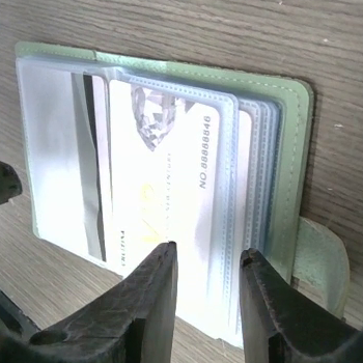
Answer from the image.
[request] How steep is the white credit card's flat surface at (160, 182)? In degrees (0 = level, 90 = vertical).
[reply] 2°.
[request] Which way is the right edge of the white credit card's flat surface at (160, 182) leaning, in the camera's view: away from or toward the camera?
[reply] Toward the camera.
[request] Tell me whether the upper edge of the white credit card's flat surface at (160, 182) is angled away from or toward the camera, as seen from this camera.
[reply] Toward the camera.
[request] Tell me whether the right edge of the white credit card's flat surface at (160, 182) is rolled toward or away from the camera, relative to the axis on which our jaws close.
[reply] Toward the camera.
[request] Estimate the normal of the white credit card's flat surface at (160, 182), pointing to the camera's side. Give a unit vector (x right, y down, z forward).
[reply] (-0.68, 0.24, -0.69)
